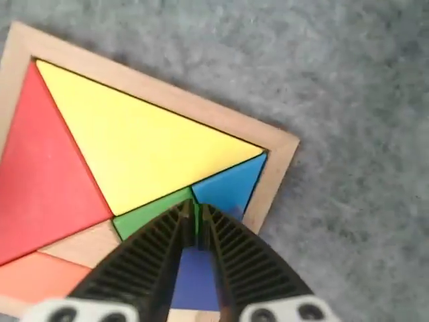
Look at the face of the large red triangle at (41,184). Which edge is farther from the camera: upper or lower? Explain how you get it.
Normal (right, down, forward): [0.01, 0.18, -0.98]
Result: the lower edge
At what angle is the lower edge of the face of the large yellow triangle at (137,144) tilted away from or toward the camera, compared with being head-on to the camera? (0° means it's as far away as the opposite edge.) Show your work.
Normal (right, down, forward): [0.03, 0.18, -0.98]
Result: 8 deg away from the camera
